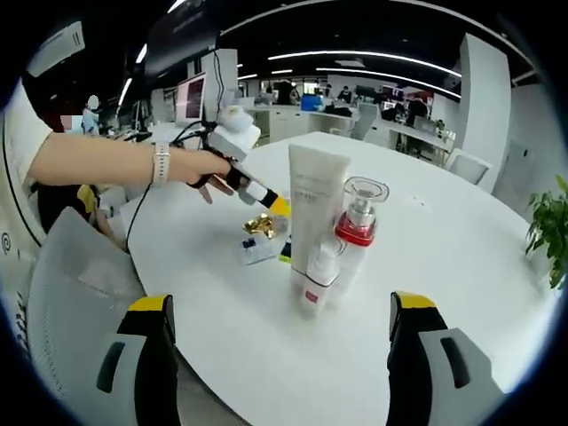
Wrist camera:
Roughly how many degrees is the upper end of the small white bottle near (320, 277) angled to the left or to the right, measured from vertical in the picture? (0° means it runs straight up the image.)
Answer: 15 degrees to the right
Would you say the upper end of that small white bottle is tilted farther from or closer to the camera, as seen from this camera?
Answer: closer to the camera
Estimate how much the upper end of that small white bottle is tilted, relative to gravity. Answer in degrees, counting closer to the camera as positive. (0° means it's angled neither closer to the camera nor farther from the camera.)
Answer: -5
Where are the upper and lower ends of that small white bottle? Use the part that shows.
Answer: (329, 240) and (309, 314)
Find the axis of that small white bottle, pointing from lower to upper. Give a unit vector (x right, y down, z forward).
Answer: [0.04, -0.86, -0.50]
